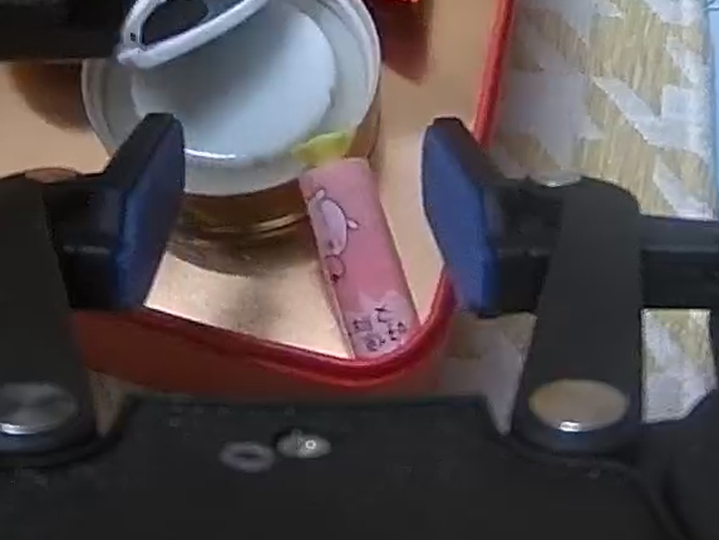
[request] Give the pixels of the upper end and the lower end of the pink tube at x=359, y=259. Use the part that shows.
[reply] x=328, y=160 and x=391, y=358
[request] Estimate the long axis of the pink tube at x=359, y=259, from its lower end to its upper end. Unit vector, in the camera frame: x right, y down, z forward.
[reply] (-0.30, -0.95, 0.10)
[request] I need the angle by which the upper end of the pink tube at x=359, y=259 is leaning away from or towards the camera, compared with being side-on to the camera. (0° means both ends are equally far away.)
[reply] Away by 7°.
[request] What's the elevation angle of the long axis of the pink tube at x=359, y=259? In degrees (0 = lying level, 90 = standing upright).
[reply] 14°.
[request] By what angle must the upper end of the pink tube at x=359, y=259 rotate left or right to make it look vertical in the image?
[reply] Turn it right by 18°.
